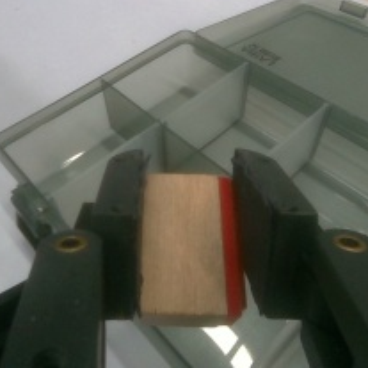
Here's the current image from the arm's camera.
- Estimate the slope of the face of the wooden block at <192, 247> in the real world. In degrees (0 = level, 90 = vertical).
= 8 degrees
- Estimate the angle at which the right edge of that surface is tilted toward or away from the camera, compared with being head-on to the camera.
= 7 degrees away from the camera
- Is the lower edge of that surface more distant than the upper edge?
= No
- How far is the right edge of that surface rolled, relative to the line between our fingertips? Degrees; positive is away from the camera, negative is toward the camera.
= 1
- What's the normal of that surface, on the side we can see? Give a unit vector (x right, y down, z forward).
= (0.09, -0.50, -0.86)
